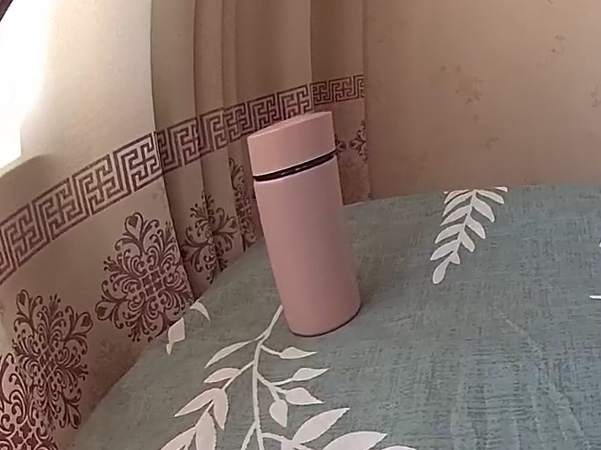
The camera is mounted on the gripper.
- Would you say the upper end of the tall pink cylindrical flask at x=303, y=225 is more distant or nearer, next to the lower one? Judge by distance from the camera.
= nearer
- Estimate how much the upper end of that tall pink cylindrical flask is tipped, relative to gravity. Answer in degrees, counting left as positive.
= -1
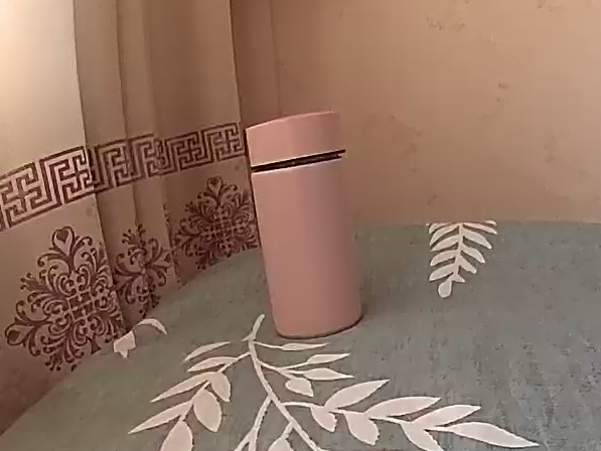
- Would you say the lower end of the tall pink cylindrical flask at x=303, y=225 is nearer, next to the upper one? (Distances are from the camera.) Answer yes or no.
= no
